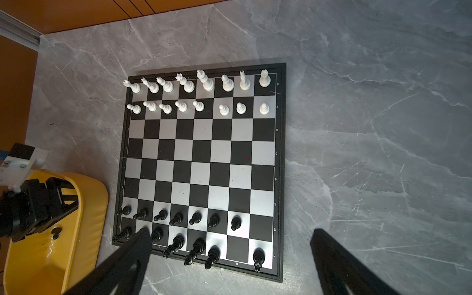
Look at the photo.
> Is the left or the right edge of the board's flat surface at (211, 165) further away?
left
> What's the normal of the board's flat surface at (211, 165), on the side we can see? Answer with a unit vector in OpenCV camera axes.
(-0.21, -0.07, -0.97)
